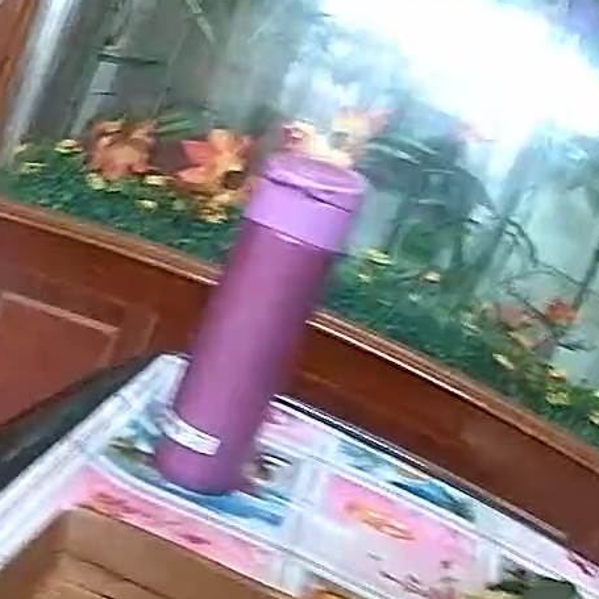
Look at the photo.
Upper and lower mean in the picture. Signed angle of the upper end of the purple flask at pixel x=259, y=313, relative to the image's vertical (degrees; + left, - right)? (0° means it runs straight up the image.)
-22

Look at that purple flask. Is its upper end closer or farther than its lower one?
closer

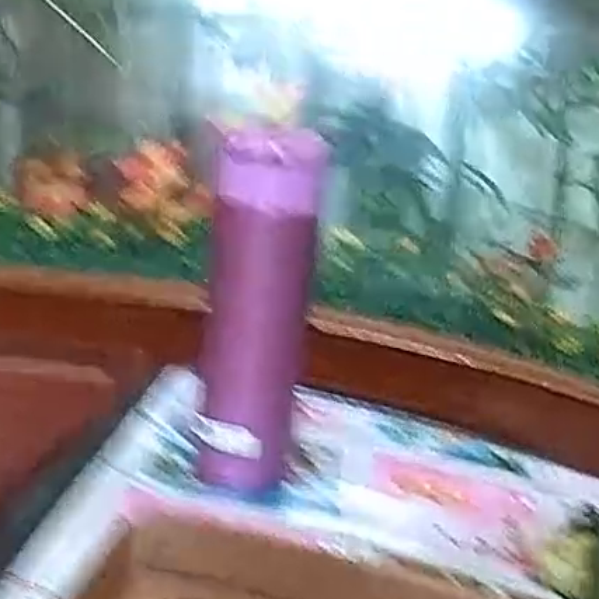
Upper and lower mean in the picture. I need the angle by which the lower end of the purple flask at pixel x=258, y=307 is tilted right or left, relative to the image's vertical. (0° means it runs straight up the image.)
5 deg left

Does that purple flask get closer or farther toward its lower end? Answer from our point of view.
farther

